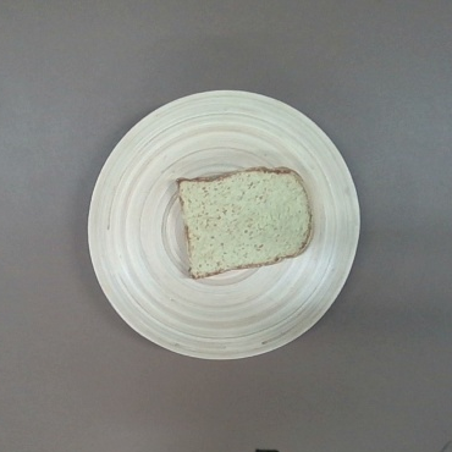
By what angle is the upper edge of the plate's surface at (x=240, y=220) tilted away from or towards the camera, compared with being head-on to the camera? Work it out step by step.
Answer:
Normal (right, down, forward): x=0.03, y=0.10, z=-0.99
Result: Towards the camera by 5 deg
